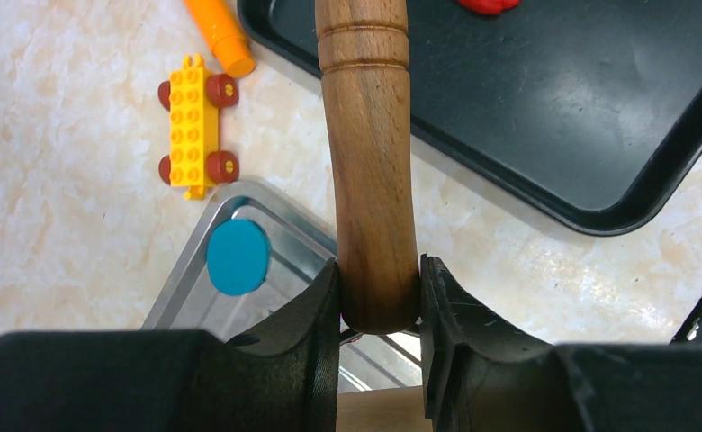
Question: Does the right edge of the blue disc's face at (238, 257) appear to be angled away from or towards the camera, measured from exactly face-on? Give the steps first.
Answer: Normal (right, down, forward): [-0.32, 0.01, -0.95]
Result: towards

